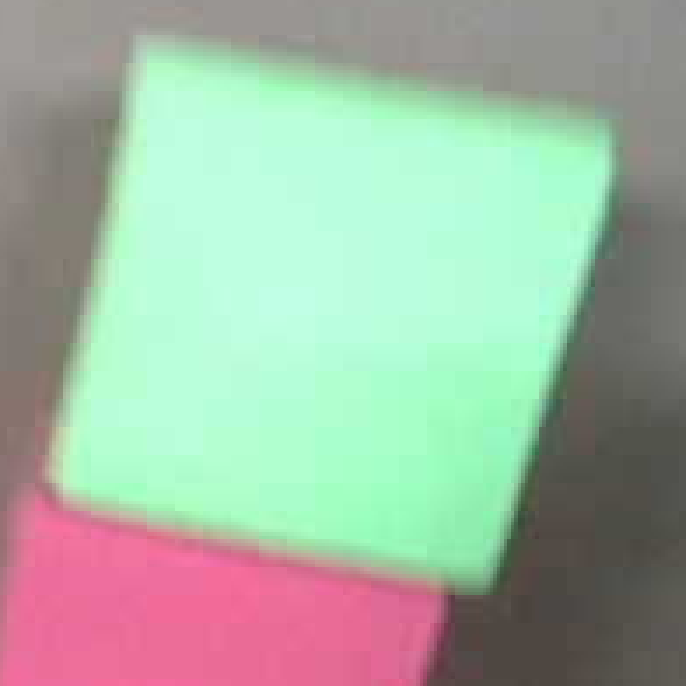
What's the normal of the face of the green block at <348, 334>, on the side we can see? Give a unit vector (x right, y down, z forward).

x=0.13, y=0.18, z=-0.97

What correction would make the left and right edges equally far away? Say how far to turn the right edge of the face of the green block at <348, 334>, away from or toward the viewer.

Turn it 8 degrees toward the viewer

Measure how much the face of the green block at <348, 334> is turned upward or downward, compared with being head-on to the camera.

10 degrees down

